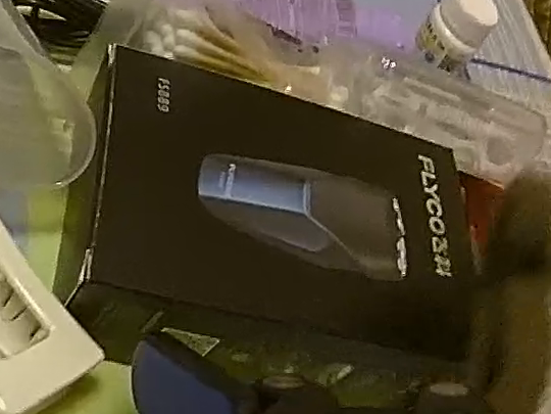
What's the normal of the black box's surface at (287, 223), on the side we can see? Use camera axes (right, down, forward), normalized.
(0.46, -0.48, -0.75)
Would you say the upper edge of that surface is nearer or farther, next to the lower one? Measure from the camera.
farther
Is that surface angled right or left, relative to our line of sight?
right
